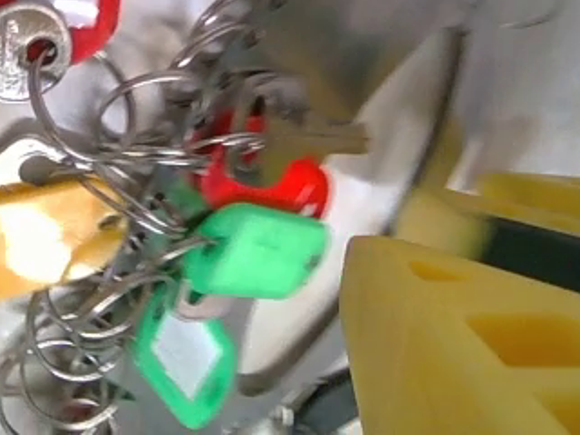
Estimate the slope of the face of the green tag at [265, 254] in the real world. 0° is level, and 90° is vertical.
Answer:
2°.
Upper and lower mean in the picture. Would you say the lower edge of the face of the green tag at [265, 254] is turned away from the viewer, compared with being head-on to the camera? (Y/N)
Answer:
Y
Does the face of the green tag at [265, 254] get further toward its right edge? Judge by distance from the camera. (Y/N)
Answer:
Y
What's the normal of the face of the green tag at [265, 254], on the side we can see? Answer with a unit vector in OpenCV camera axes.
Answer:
[0.65, 0.55, -0.52]
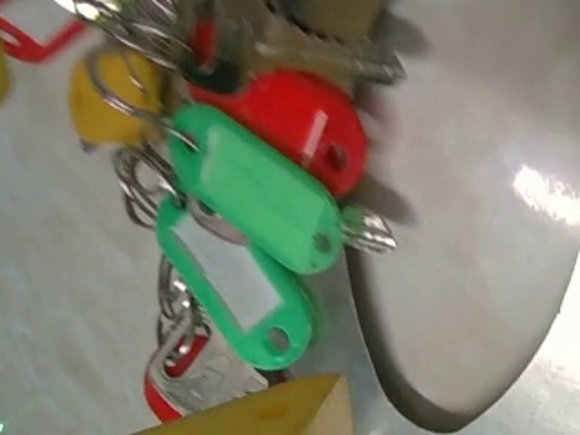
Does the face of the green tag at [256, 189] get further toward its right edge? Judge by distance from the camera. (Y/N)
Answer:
N
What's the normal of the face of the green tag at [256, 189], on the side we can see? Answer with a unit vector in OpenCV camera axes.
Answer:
[-0.64, 0.30, -0.70]
